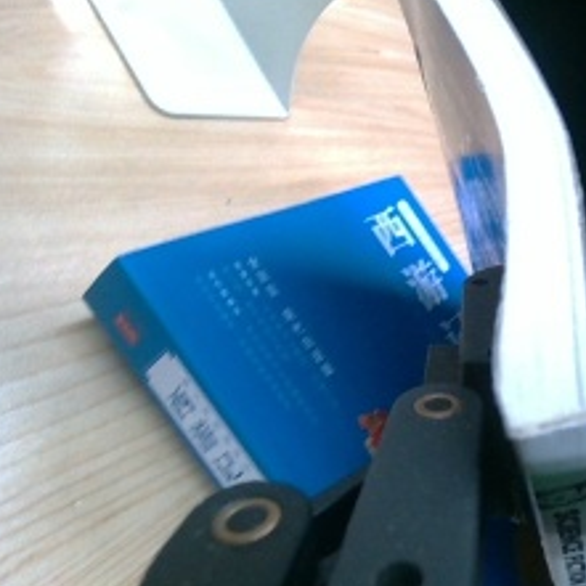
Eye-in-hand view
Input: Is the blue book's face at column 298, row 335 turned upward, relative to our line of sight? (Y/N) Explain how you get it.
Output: Normal (right, down, forward): x=0.51, y=-0.46, z=-0.72
Result: Y
